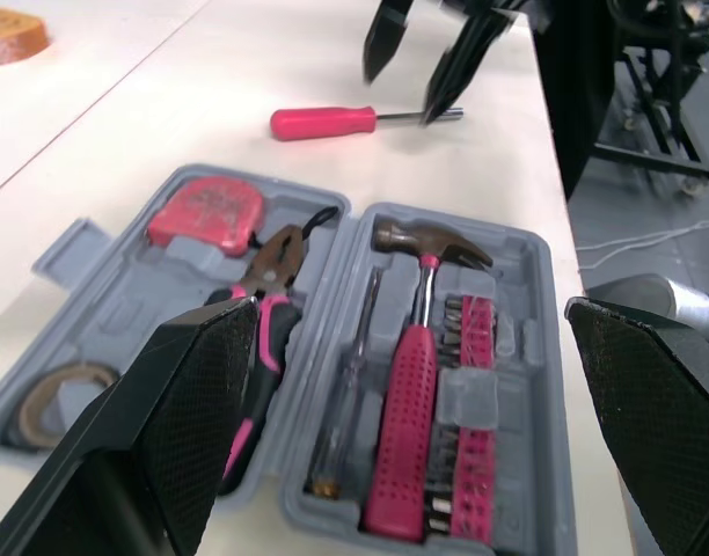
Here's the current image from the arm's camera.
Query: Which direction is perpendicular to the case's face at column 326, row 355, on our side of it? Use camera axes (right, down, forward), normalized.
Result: [0.05, -0.65, -0.75]
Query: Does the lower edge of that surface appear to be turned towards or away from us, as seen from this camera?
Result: Towards
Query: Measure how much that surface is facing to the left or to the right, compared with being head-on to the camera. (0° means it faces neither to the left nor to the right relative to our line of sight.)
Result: 0 degrees
